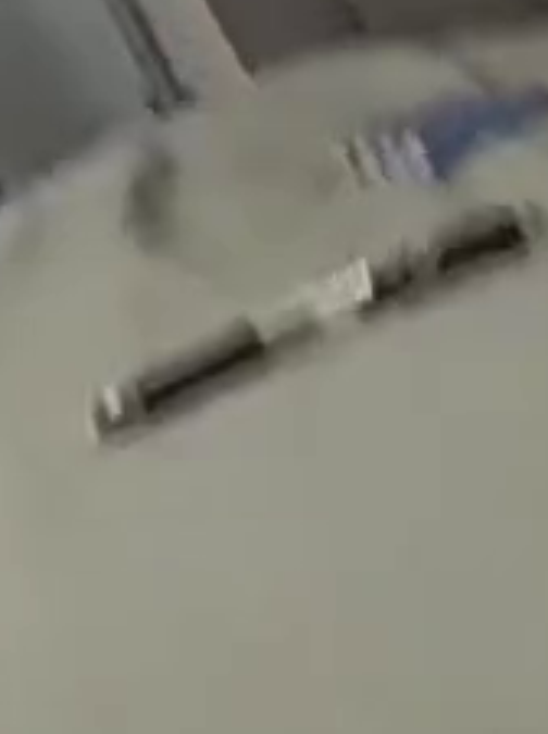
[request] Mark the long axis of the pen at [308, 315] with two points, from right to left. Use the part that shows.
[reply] [532, 214] and [90, 425]
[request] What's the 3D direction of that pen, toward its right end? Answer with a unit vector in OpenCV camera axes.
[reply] [0.87, -0.46, 0.21]
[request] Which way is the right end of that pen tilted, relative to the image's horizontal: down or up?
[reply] up
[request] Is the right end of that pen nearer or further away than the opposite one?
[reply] further away
